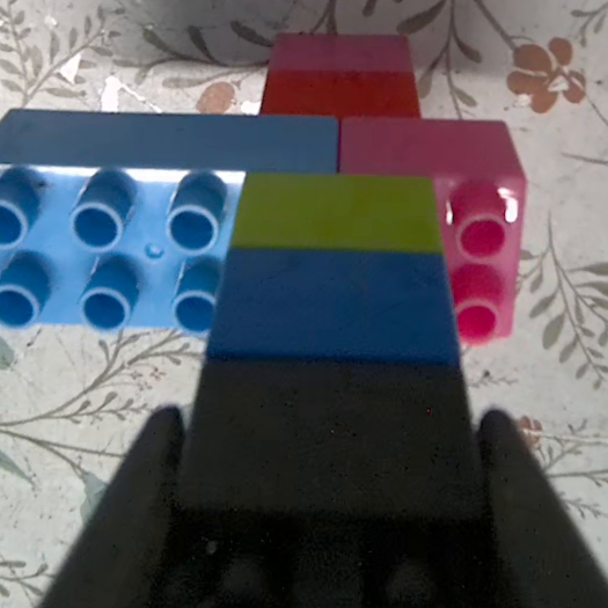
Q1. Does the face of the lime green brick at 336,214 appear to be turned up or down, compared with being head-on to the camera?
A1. up

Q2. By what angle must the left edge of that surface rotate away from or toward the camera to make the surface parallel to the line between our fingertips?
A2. turn it 2 deg away from the camera

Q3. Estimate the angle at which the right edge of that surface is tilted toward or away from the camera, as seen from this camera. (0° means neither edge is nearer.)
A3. 3 deg away

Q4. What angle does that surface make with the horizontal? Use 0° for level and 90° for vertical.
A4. 90 deg

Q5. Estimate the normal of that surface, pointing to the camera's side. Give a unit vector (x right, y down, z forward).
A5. x=0.01, y=-0.78, z=-0.63

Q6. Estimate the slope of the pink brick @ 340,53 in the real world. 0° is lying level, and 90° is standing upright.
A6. 0 deg

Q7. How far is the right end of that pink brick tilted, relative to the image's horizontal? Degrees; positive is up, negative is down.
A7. -1

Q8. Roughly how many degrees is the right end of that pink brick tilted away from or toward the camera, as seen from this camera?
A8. 1 deg toward

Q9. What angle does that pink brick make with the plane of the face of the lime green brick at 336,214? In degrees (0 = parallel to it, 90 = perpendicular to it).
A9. 2 deg

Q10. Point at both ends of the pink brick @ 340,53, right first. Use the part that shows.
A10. 412,53 and 268,52

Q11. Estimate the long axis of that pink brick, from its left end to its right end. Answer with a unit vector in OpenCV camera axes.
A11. x=1.00, y=0.02, z=-0.06

